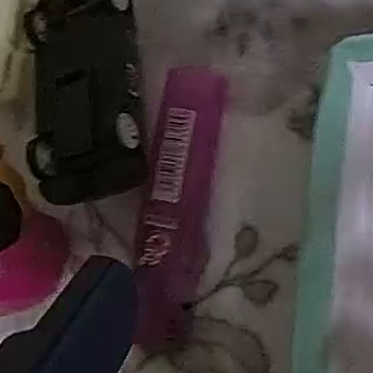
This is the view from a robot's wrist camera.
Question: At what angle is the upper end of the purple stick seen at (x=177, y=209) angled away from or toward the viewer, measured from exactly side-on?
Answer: 1° away from the viewer.

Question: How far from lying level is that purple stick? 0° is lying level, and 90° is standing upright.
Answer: 0°.

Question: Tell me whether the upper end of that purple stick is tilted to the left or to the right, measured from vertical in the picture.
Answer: To the right.

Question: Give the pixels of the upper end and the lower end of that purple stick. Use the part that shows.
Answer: (x=201, y=66) and (x=159, y=353)

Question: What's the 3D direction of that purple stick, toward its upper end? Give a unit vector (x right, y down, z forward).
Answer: (0.16, -0.98, 0.06)

